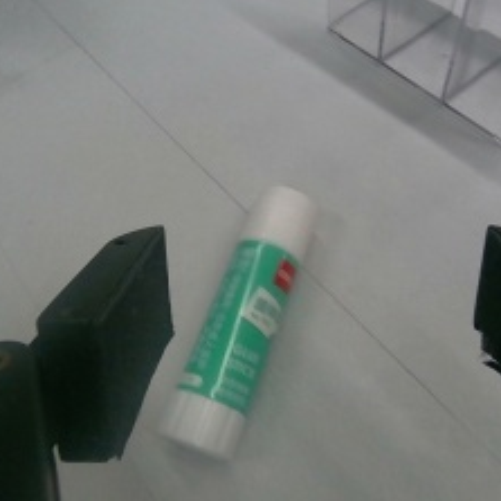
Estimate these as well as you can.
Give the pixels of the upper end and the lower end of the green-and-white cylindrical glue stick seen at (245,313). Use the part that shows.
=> (294,190) and (192,447)
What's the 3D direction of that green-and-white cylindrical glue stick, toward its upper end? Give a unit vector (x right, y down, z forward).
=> [0.35, -0.85, 0.40]
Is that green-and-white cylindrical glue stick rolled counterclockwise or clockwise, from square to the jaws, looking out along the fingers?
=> clockwise
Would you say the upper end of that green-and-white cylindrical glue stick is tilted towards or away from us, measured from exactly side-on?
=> away from us
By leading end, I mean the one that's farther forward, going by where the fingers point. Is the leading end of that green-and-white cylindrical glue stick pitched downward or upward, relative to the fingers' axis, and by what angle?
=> upward by 43°
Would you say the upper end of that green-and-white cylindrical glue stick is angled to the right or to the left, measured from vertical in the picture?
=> to the right
